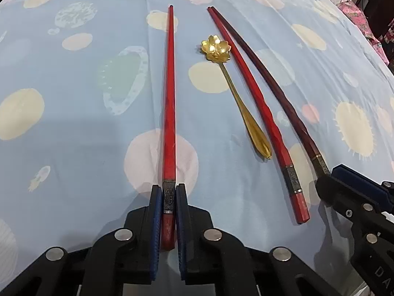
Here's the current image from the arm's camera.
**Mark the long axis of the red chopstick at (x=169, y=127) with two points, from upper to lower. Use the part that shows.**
(x=171, y=5) and (x=168, y=250)

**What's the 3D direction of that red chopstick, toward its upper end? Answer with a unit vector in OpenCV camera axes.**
[-0.05, -0.89, 0.45]

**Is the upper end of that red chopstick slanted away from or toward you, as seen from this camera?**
Away from me

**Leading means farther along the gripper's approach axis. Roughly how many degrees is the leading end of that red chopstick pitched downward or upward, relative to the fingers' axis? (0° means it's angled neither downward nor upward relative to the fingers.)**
44° upward

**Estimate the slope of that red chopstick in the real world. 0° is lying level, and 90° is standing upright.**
1°

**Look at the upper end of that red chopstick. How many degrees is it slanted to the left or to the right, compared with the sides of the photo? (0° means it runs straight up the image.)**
1° to the right

